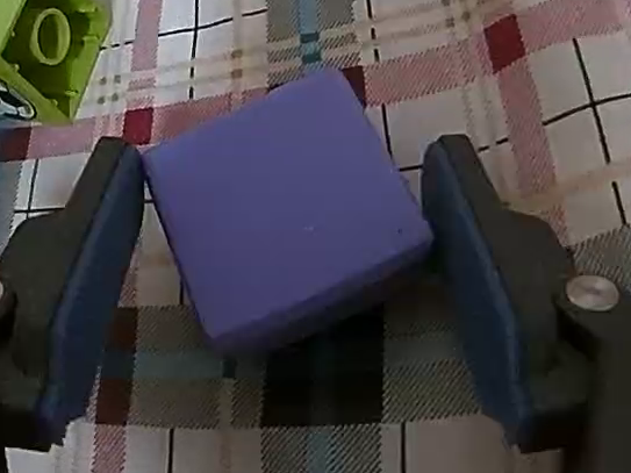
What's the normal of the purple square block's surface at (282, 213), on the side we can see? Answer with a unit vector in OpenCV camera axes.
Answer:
(-0.12, -0.34, -0.93)
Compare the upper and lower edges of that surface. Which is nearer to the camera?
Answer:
Lower.
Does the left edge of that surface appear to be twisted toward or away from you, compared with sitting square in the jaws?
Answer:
Away.
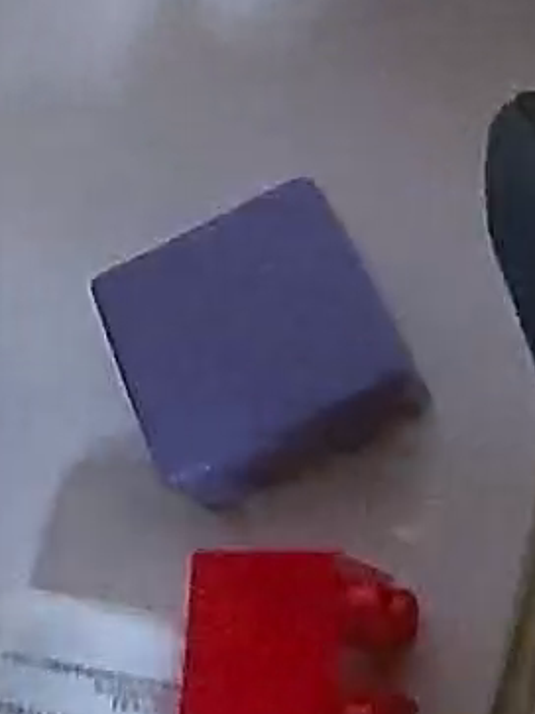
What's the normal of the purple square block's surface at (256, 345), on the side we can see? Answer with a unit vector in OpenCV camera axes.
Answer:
(-0.28, -0.28, -0.92)
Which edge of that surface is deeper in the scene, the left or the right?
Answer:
Left.
